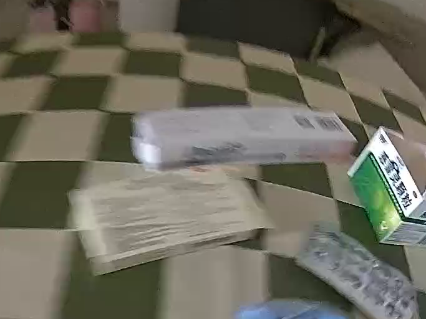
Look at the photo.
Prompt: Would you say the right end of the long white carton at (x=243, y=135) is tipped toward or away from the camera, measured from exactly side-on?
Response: away from the camera

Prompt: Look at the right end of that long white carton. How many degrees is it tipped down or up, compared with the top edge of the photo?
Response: up by 1°

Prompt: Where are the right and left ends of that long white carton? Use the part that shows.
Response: (x=356, y=140) and (x=131, y=145)

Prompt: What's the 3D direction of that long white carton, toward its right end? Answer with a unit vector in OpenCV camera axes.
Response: (0.92, -0.10, 0.39)

